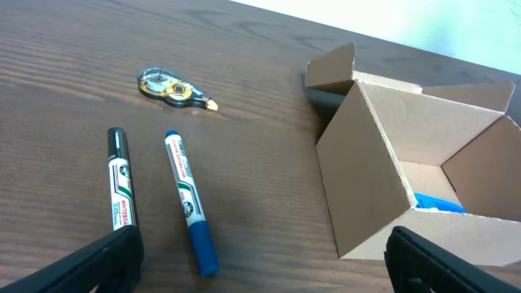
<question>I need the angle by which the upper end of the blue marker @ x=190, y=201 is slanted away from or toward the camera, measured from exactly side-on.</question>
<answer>away by 27°</answer>
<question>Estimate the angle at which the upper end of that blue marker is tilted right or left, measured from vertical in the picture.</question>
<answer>left by 16°</answer>
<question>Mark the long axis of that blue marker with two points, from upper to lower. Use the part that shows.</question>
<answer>x=171, y=130 and x=211, y=275</answer>
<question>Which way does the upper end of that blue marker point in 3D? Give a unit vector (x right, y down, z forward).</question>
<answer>[-0.38, -0.77, 0.51]</answer>
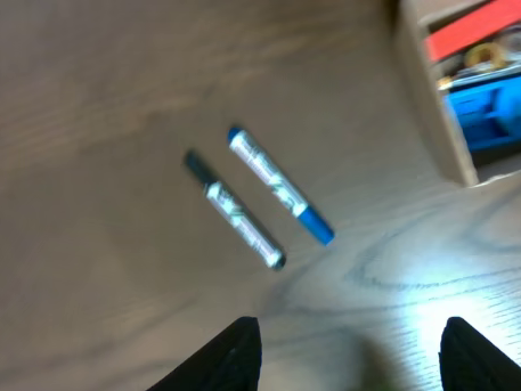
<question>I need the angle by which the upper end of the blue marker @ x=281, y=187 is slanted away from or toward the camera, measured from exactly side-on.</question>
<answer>away by 7°</answer>
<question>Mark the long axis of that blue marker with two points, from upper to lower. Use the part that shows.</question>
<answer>x=228, y=130 and x=331, y=241</answer>
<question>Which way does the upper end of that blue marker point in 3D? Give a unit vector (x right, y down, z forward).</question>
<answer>[-0.67, -0.73, 0.13]</answer>
